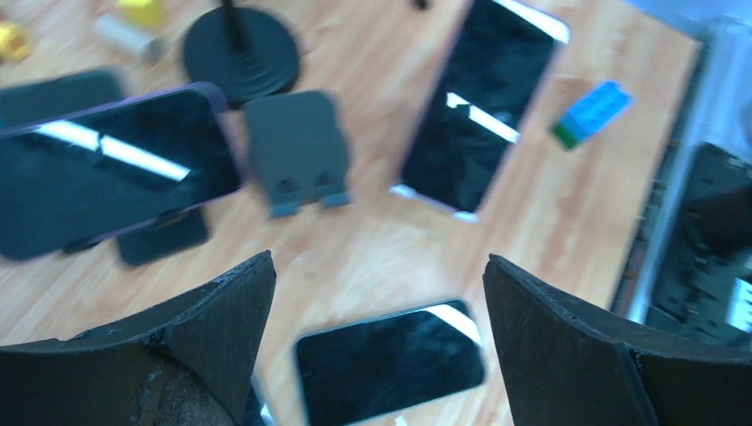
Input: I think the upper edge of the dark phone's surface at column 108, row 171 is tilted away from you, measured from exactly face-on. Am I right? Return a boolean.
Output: False
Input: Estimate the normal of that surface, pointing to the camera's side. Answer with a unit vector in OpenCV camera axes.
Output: (0.35, 0.25, -0.91)
